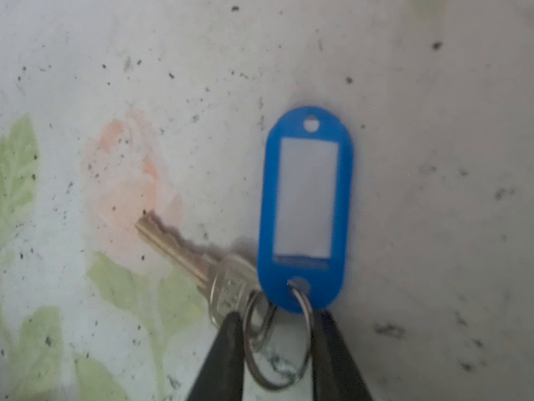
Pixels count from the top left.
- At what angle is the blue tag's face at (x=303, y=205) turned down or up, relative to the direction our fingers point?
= 24 degrees up
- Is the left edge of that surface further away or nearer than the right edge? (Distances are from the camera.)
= further away
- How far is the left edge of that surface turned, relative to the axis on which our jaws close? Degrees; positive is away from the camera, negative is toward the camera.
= 19
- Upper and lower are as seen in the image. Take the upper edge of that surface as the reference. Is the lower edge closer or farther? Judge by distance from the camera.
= farther
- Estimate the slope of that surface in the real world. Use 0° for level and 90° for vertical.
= 7 degrees
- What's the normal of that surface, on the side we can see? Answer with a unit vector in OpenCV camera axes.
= x=-0.34, y=0.23, z=-0.91
